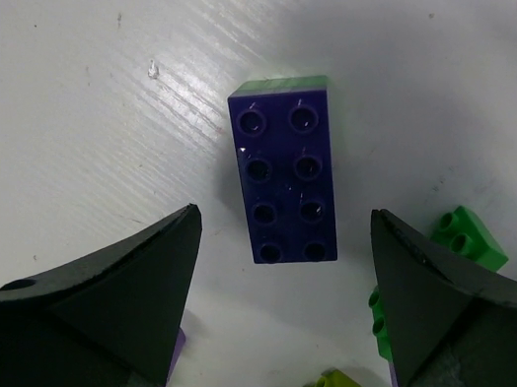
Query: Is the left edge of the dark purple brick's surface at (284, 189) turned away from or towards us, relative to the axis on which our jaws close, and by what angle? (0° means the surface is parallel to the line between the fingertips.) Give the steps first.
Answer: Normal (right, down, forward): (-0.15, 0.40, -0.90)
Line between the fingertips: (0.99, 0.01, -0.11)
Result: Away from us by 2 degrees.
